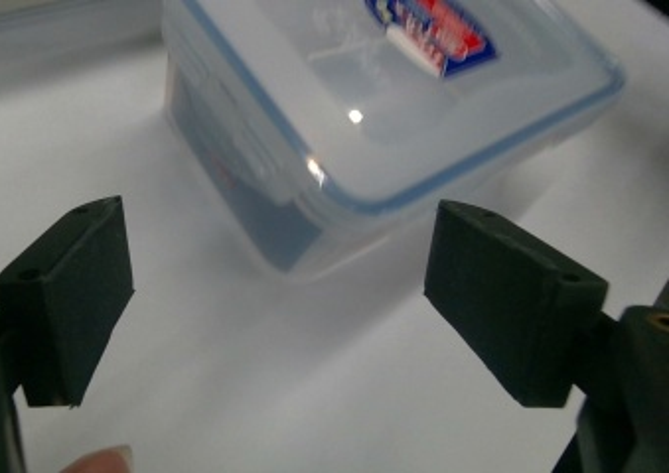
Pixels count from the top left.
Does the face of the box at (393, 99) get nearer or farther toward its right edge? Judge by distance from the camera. Farther.
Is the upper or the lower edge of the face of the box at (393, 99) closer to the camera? Lower.
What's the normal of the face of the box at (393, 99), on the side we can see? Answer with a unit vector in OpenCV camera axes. x=0.45, y=-0.41, z=-0.80
